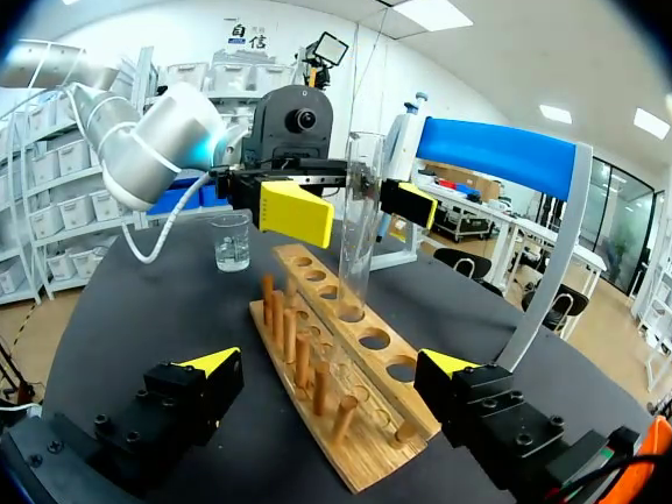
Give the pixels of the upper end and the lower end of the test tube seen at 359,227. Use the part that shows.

368,132 and 348,321

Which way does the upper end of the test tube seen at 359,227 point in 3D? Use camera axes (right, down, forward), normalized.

[0.06, -0.90, -0.43]

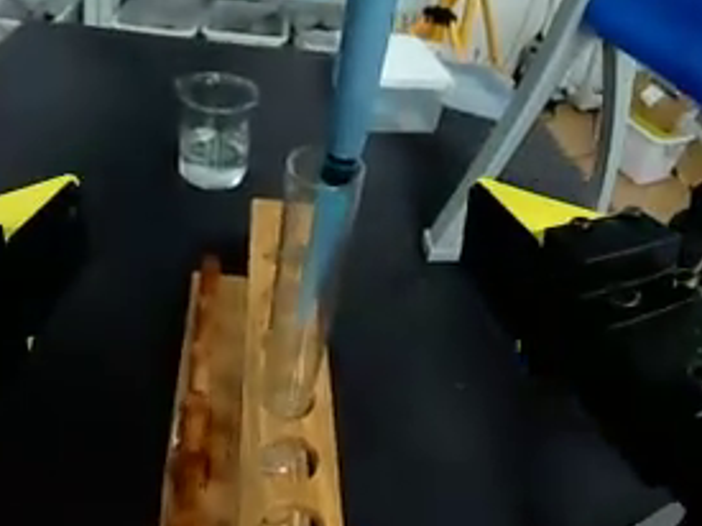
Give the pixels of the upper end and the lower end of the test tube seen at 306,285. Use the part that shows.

328,149 and 281,418

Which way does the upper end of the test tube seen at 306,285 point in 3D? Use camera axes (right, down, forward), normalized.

[0.15, -0.72, -0.68]

